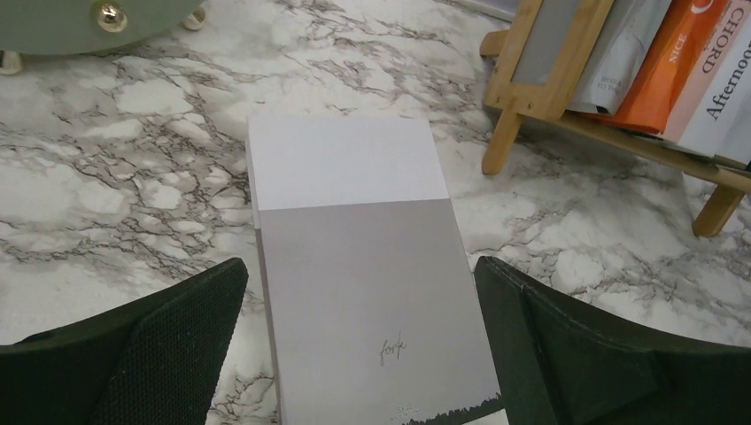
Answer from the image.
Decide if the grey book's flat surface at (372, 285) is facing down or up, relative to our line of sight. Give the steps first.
Normal (right, down, forward): (0.34, -0.33, -0.88)
Result: up
